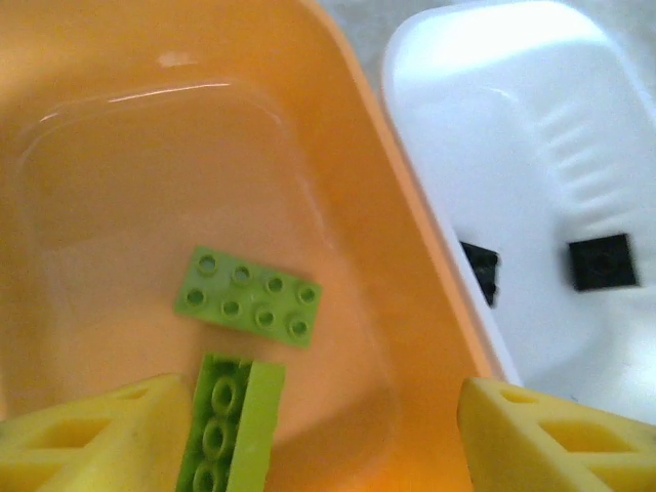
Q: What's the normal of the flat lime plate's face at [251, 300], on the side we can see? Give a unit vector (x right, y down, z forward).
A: [0.31, -0.18, -0.93]
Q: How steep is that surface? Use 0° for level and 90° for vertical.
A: 3 deg
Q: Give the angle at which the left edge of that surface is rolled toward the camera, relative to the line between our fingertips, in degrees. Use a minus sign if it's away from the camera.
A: 17
